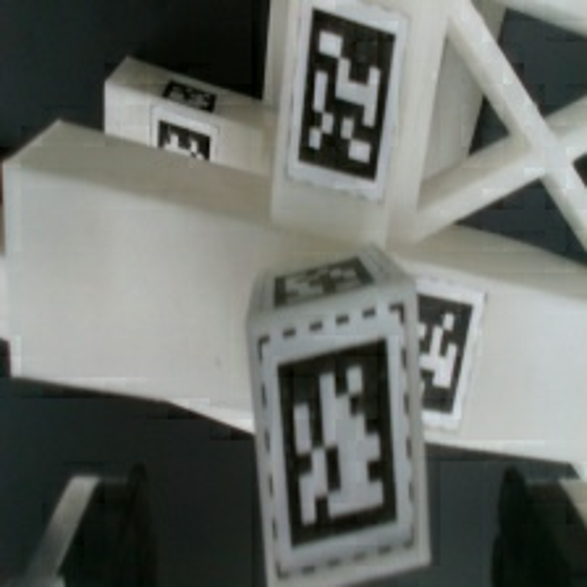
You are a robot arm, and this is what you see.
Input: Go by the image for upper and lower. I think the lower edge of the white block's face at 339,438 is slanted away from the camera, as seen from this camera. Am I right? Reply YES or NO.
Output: YES
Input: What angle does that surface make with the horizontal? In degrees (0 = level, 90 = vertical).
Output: 13°
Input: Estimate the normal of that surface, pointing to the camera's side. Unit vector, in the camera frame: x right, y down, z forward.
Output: (0.03, 0.15, -0.99)
